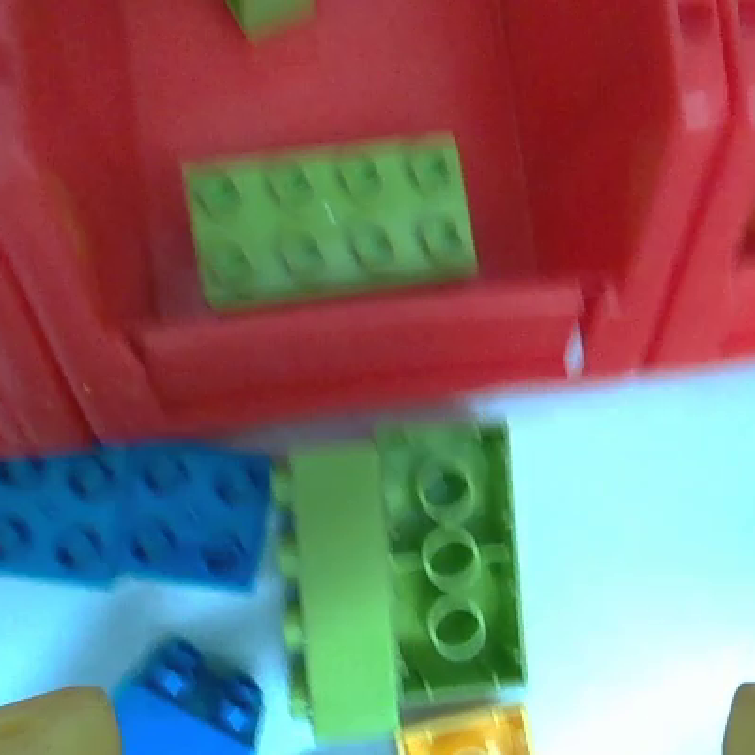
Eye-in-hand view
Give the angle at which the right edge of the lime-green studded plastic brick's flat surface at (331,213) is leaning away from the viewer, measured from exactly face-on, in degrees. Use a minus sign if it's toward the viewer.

0

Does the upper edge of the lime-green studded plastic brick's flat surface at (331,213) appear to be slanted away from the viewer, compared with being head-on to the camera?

Yes.

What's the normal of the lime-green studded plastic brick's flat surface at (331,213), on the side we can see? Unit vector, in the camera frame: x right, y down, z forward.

(0.06, -0.10, -0.99)

